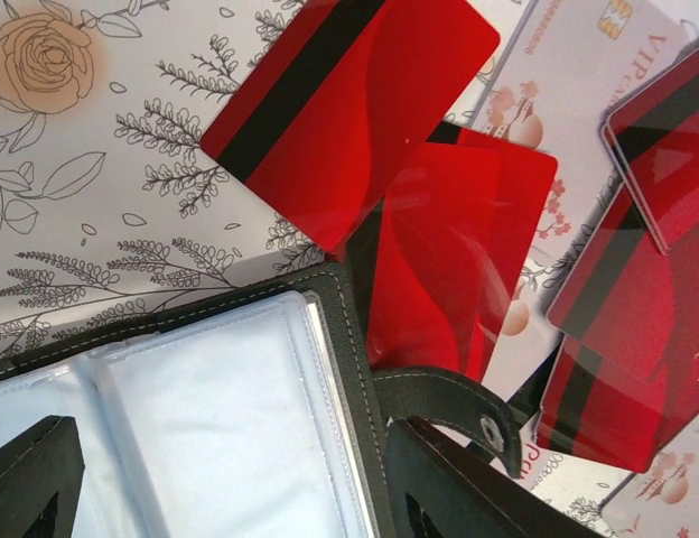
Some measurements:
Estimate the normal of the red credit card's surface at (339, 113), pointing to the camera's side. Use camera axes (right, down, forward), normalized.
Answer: (0.37, 0.12, -0.92)
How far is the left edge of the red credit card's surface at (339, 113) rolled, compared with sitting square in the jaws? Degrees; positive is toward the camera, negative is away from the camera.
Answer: 8
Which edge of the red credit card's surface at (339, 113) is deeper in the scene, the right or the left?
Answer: right
